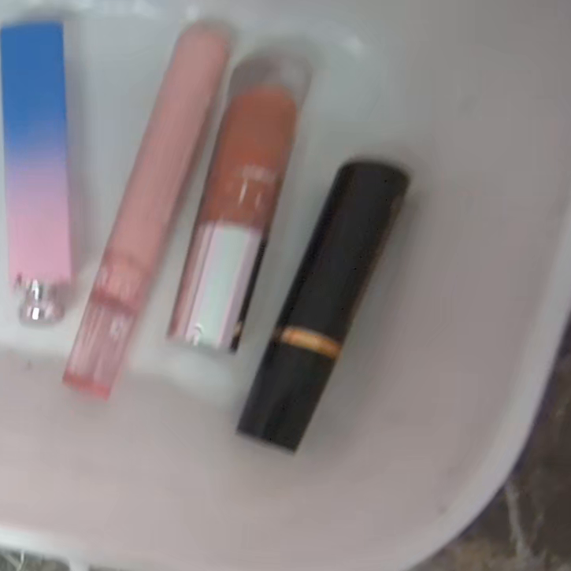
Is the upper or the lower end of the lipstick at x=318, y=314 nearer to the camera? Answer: Lower.
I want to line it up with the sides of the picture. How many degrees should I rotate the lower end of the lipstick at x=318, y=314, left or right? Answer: Turn it 22 degrees right.
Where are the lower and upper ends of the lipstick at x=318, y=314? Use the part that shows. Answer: x=265, y=442 and x=380, y=161
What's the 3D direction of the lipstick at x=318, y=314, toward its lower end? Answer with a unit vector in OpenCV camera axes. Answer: x=-0.32, y=0.93, z=-0.21
